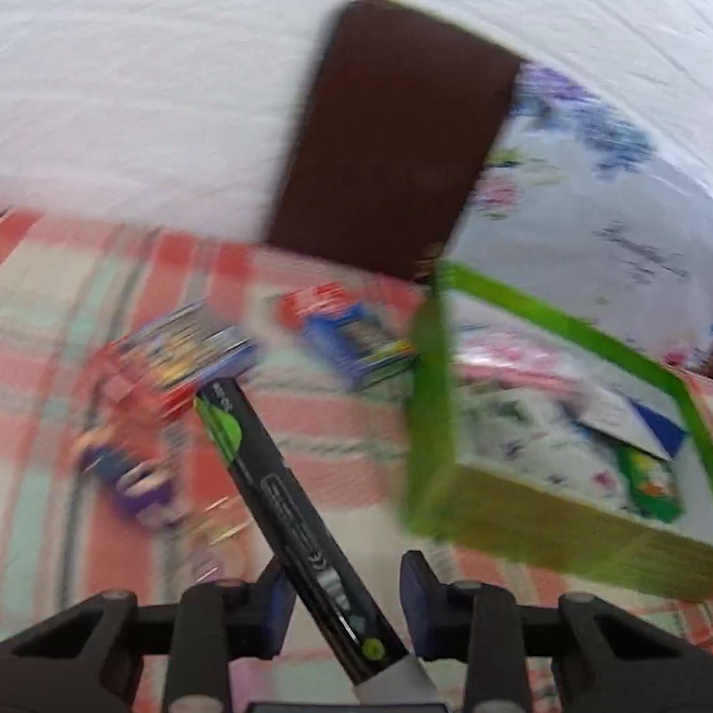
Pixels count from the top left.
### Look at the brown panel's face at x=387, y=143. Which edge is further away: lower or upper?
lower

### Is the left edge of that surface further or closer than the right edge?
closer

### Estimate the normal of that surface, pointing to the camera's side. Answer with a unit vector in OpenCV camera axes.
x=0.10, y=0.60, z=-0.79

